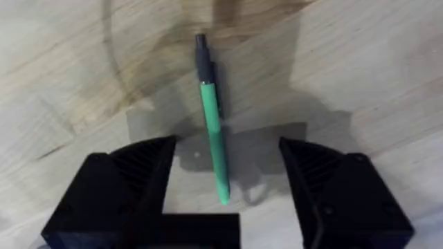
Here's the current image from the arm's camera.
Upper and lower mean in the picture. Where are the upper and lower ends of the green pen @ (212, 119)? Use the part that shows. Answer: (199, 34) and (225, 204)
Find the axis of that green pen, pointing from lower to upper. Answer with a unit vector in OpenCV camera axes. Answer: [-0.13, -0.91, -0.40]
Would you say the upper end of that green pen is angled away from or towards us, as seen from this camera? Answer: towards us
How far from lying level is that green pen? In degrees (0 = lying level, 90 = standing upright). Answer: 1 degree
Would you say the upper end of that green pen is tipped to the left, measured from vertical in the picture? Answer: yes
